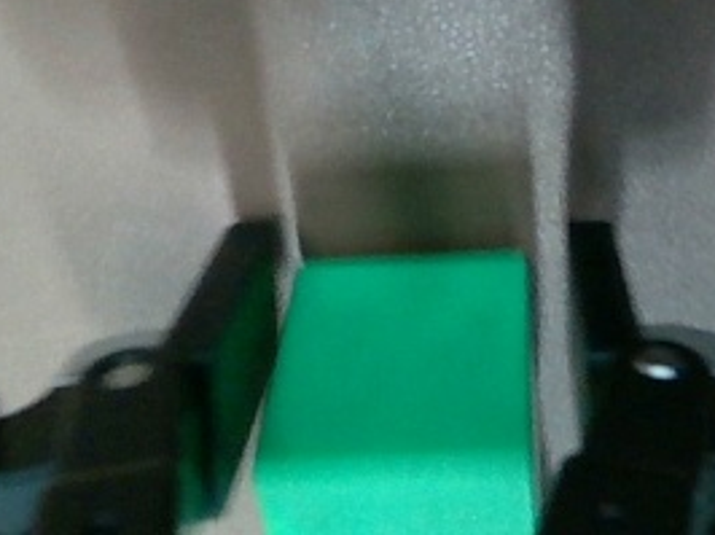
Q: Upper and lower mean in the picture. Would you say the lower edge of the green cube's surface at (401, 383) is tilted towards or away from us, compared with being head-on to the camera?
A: Towards.
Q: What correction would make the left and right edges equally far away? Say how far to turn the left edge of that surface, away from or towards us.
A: Turn it 4° towards us.
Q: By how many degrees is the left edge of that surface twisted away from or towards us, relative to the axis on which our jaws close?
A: 0°.
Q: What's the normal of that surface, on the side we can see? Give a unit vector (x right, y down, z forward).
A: x=-0.08, y=-0.70, z=-0.71
